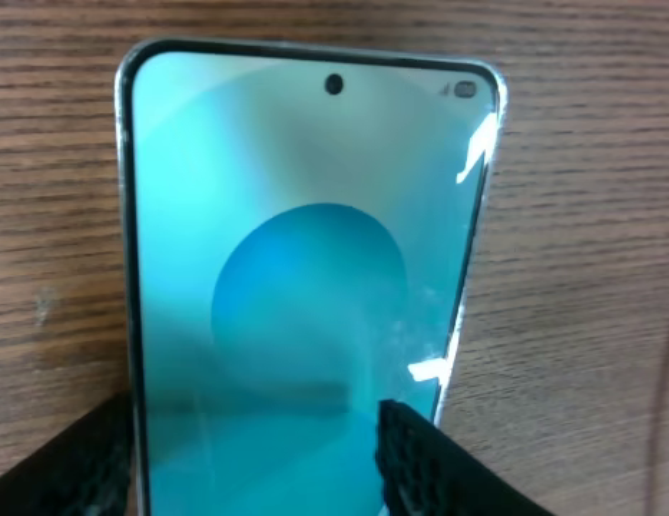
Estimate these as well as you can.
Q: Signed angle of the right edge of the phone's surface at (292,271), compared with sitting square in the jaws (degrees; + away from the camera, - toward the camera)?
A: 14
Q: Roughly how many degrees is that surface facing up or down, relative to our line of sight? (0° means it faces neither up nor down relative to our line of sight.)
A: down by 22°
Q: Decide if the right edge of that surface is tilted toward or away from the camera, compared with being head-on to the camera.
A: away from the camera
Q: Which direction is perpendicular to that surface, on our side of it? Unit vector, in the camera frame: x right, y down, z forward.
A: [0.39, 0.32, -0.86]
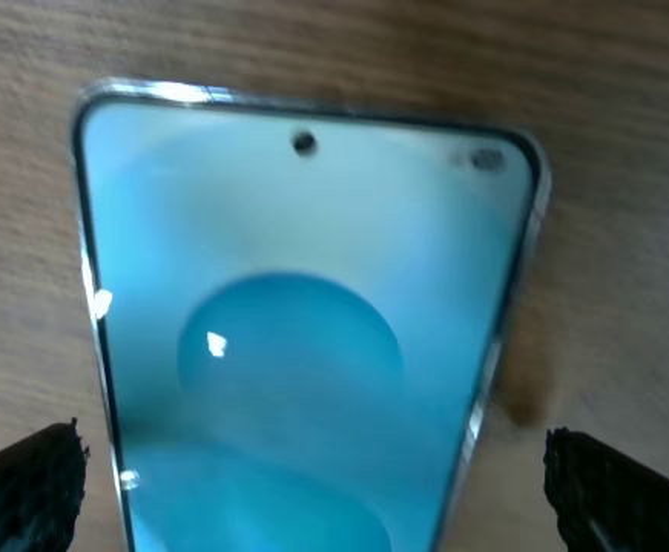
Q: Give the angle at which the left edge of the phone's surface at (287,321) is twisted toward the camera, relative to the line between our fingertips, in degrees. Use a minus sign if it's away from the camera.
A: -2
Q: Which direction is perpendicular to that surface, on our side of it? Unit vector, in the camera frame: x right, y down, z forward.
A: [-0.02, 0.41, -0.91]
